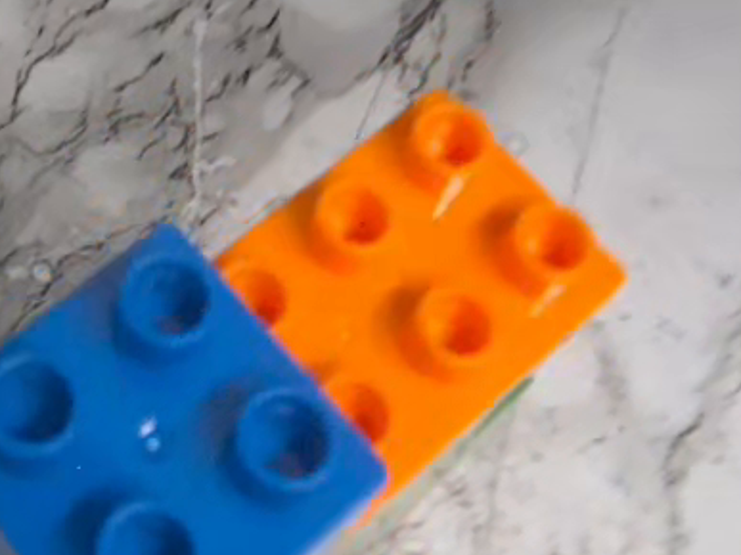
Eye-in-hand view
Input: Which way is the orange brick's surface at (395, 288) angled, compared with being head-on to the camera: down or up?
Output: Up
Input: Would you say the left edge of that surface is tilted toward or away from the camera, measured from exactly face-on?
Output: Toward
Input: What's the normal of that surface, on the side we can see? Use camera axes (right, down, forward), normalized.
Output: [0.36, -0.41, -0.84]
